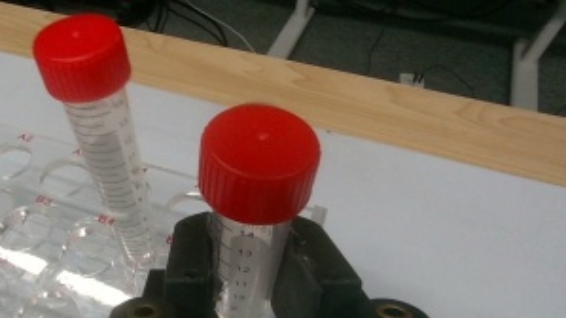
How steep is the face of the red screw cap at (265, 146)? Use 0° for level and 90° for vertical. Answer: 2 deg
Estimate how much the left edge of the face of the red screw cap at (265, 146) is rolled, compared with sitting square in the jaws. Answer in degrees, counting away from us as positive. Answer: 0
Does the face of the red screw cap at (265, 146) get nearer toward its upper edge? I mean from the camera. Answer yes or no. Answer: No
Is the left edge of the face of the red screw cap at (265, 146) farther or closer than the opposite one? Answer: Closer
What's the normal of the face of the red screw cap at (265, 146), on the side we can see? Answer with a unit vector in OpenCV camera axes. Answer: x=0.15, y=-0.69, z=-0.71
